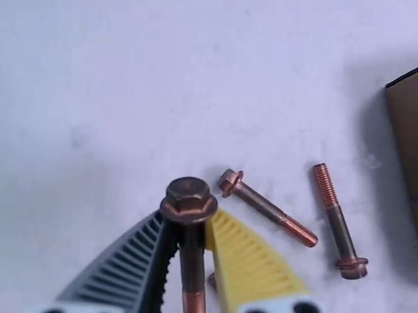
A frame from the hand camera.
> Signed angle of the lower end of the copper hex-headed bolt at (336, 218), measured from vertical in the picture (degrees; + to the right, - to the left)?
18
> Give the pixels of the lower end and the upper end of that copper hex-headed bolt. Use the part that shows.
(356, 278) and (318, 164)
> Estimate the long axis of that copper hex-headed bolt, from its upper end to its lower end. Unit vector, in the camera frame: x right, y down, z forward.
(0.24, 0.95, -0.18)
